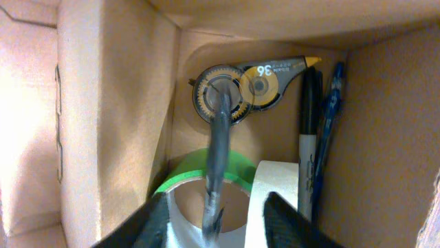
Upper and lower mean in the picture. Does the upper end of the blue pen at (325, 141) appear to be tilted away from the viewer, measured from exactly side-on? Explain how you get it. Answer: Ends: upper (339, 62); lower (310, 219)
Axis, lower to upper (right, down, forward): (0.08, -0.98, -0.20)
Result: no
